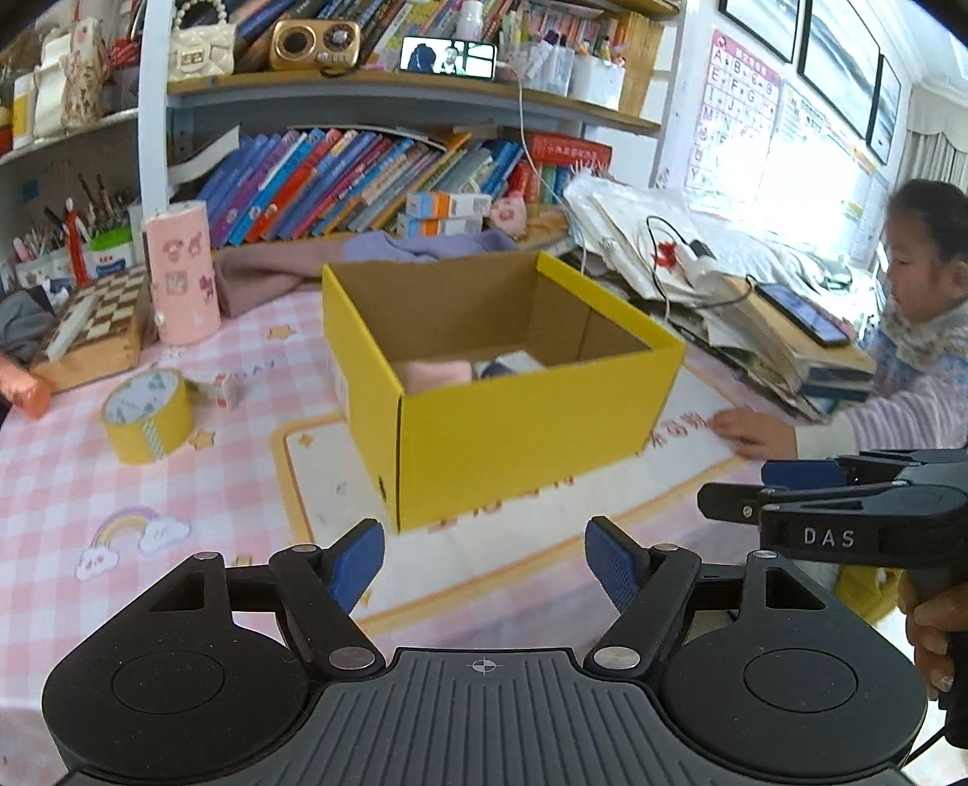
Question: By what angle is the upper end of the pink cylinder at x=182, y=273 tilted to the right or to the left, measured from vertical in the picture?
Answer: 7° to the left

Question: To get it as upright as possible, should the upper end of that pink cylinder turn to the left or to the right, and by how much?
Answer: turn it 1° to the left

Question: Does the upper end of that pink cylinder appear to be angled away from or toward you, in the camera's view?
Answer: toward me

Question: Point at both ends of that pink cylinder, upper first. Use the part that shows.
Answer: x=176, y=203 and x=192, y=343

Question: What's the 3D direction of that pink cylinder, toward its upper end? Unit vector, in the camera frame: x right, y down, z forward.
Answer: [0.13, -0.83, -0.54]

